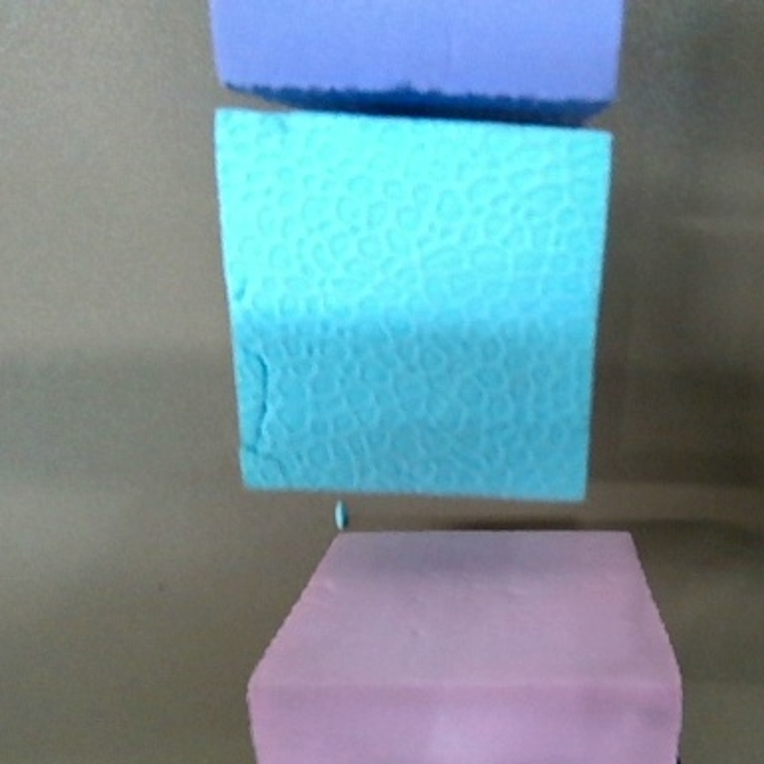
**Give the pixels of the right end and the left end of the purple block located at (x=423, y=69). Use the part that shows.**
(x=618, y=73) and (x=216, y=66)

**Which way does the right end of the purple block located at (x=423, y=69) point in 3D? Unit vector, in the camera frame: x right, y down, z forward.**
(0.99, -0.01, -0.14)

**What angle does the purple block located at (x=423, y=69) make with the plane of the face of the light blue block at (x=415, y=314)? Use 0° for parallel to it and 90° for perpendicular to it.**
2°

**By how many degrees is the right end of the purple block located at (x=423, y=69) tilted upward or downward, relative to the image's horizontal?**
1° downward

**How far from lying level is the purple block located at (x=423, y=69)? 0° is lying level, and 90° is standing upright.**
2°

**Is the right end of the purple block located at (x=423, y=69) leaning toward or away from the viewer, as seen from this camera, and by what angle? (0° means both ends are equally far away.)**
5° toward the viewer

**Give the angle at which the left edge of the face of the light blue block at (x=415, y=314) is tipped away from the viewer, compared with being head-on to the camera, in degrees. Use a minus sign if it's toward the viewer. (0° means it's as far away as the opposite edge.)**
7

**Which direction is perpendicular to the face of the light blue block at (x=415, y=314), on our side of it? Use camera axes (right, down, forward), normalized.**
(-0.16, 0.21, -0.96)

